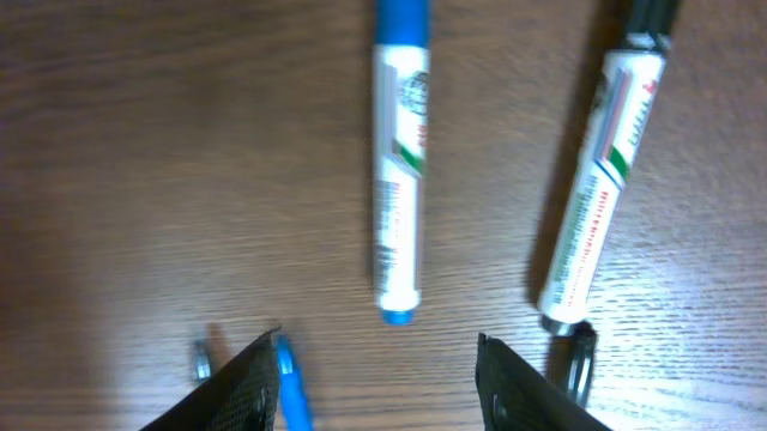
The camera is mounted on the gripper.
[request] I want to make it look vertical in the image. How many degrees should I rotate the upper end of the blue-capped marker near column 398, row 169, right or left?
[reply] Turn it 1 deg left
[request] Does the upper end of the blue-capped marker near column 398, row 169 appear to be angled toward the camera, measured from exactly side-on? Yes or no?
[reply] Yes
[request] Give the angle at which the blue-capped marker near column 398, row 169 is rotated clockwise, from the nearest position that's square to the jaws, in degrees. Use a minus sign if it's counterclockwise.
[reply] 0
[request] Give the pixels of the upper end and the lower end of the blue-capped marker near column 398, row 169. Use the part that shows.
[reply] column 402, row 0 and column 395, row 325
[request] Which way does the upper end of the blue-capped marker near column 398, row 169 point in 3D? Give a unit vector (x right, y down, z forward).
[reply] (0.01, -0.94, -0.33)
